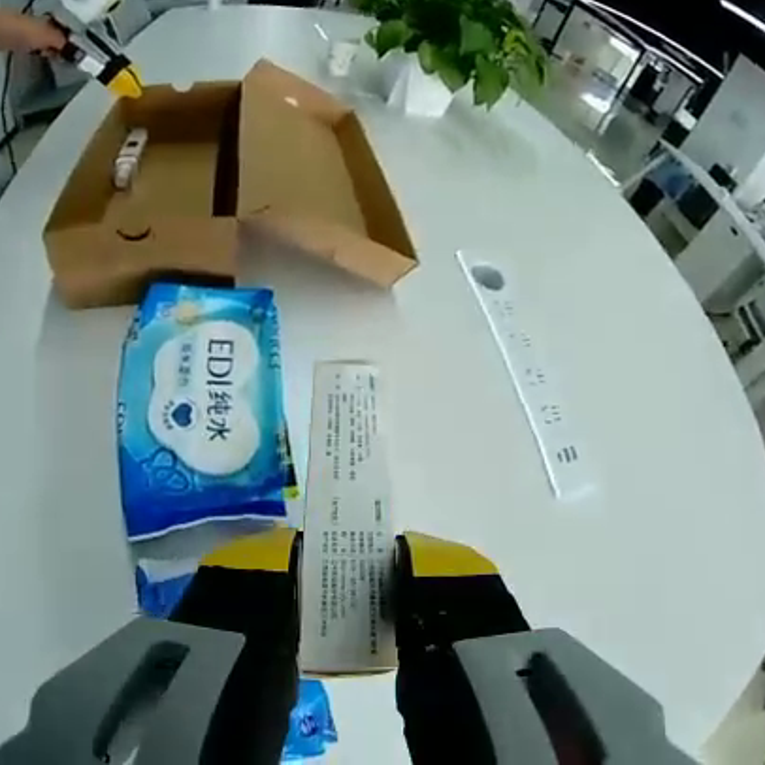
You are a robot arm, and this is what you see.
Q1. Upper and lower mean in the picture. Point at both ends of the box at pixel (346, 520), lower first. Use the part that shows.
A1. (344, 675) and (348, 362)

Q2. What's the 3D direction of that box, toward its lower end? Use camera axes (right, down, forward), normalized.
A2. [0.04, 0.81, -0.59]

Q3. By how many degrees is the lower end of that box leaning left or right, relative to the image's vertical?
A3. 1 degree left.

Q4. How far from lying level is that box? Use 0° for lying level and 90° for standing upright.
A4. 7 degrees.

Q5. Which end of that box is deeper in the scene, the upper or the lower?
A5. Upper.

